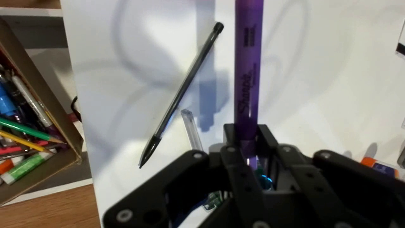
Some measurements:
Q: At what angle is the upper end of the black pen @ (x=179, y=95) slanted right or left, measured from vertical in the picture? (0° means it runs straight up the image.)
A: right by 29 degrees
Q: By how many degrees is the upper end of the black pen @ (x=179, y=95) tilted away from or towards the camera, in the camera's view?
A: away from the camera by 3 degrees
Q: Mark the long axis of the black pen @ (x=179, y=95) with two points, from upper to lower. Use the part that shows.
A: (x=220, y=22) and (x=139, y=168)
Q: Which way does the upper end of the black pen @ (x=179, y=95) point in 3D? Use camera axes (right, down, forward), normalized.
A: x=0.48, y=-0.87, z=0.02
